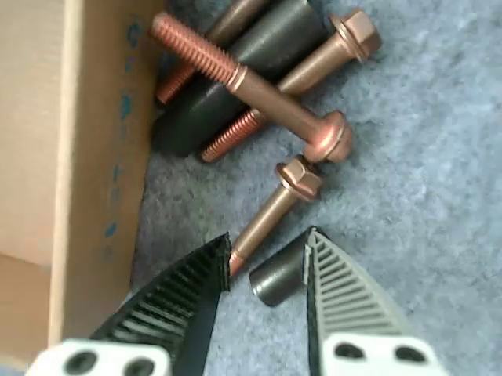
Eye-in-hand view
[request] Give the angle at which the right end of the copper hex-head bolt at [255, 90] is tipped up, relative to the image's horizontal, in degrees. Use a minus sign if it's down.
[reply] -35
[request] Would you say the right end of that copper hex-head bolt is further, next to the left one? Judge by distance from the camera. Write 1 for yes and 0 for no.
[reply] 1
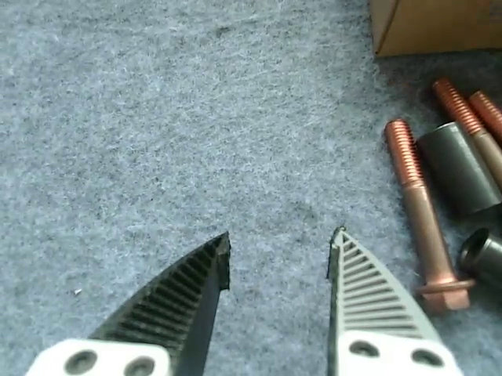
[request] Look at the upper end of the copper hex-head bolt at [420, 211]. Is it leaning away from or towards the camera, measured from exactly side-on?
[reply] away
